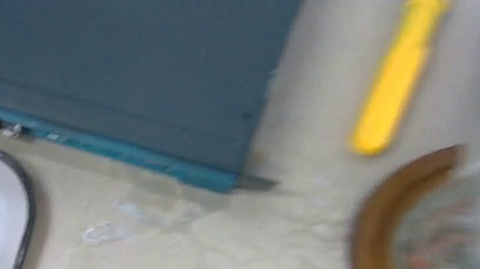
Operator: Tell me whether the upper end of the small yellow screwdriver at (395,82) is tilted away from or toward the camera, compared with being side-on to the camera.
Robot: away from the camera
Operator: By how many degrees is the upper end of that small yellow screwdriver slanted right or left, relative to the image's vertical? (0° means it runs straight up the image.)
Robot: right by 24 deg
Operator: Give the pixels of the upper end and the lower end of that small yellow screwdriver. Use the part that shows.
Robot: (431,0) and (364,154)
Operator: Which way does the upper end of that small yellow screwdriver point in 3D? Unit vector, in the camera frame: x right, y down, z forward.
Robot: x=0.29, y=-0.92, z=0.25
